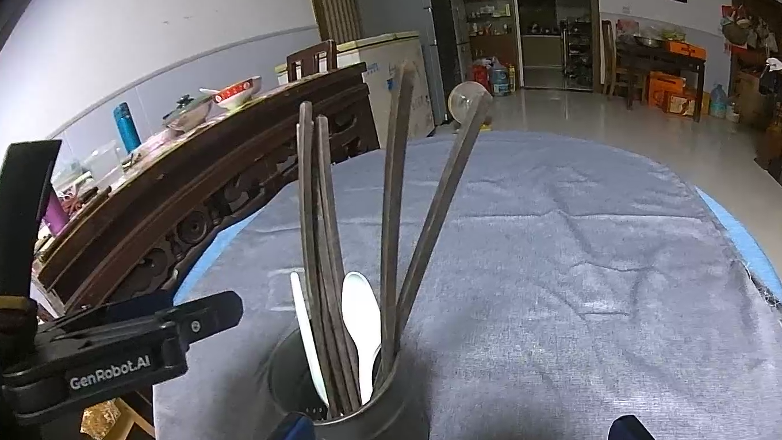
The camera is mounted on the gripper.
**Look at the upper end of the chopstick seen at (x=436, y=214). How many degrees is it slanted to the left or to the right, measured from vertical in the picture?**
To the right by 21 degrees.

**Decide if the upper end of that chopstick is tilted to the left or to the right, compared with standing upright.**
To the right.

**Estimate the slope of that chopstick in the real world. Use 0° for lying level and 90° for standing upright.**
55 degrees.

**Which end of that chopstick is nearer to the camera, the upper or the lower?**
The upper end.

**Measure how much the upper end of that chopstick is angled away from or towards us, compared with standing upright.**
Away from us by 18 degrees.

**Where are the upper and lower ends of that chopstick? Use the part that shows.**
(x=485, y=93) and (x=392, y=339)

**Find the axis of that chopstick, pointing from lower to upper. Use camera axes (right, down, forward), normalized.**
(0.30, -0.93, -0.21)

